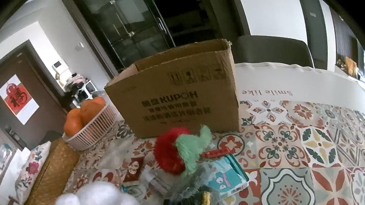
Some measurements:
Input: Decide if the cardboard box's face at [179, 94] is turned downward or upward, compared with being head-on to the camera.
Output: Down.
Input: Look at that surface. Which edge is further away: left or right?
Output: The left edge.
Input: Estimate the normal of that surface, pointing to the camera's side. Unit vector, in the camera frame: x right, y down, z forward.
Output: (-0.24, 0.55, -0.80)
